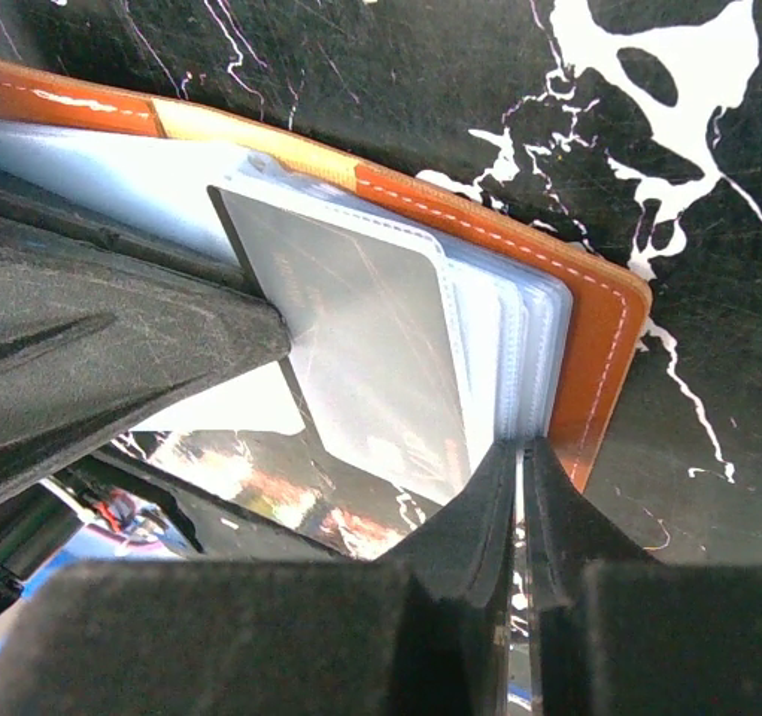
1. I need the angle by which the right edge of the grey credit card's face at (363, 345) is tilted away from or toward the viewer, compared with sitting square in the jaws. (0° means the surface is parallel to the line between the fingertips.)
Toward by 23 degrees.
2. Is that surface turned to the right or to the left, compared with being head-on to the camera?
Left.
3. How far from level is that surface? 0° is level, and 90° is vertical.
1 degree.
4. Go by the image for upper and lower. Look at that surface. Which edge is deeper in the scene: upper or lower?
Lower.
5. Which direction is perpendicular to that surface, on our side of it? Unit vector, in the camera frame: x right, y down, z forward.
[-0.51, 0.69, -0.52]
